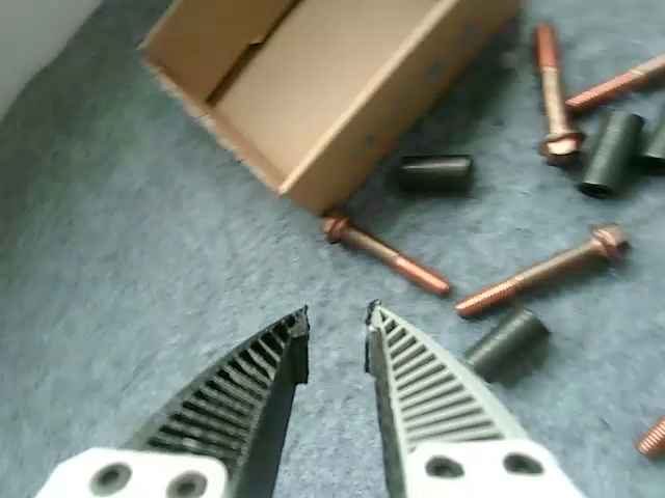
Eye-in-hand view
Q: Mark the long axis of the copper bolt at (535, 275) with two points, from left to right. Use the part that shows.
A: (458, 312) and (623, 233)
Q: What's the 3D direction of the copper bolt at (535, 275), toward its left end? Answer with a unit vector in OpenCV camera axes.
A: [-0.80, 0.48, 0.36]
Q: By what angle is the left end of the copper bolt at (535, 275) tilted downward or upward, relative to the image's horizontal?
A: 25° downward
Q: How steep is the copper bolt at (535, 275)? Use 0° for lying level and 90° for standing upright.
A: 5°
